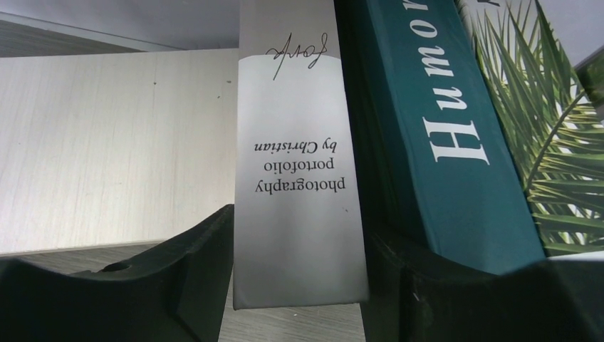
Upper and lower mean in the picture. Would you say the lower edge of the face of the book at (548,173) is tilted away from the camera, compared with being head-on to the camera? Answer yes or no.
No.
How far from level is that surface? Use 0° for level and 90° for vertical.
2 deg.
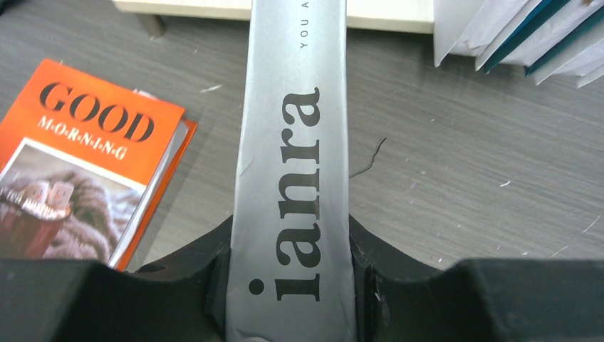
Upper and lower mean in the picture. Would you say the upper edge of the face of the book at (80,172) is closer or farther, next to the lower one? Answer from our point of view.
Farther.
